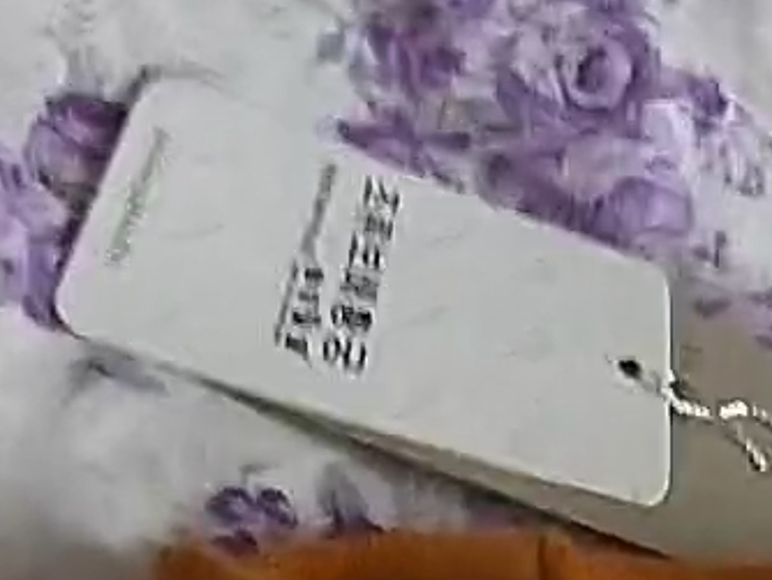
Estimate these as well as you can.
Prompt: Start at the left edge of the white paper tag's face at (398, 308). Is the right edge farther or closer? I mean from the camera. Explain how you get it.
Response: Normal (right, down, forward): (0.33, -0.59, -0.73)
Result: Farther.

